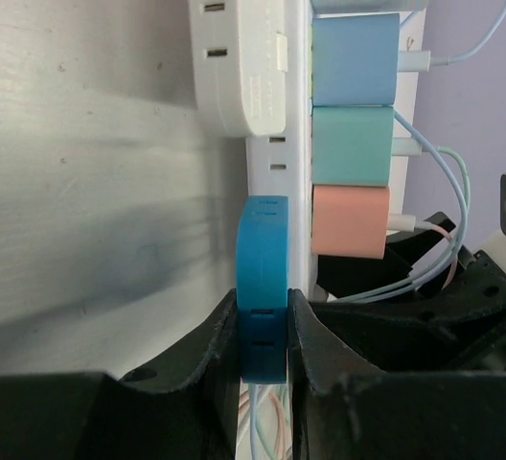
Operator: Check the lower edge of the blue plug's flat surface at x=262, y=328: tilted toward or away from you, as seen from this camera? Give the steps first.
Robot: Normal (right, down, forward): [-0.04, 0.20, -0.98]
Result: away from me
